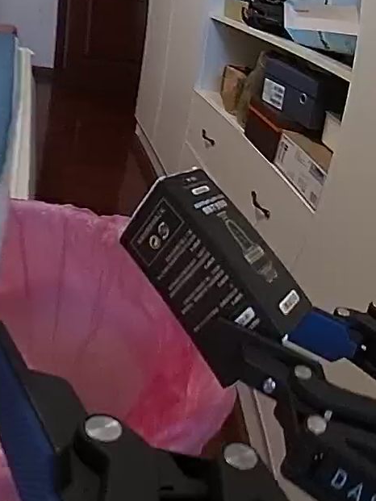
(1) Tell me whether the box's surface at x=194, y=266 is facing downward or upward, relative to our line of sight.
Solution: down
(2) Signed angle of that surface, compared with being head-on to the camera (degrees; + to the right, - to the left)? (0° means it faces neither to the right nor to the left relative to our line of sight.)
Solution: -25
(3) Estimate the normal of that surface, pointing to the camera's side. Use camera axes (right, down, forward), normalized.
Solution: (-0.42, 0.13, -0.90)
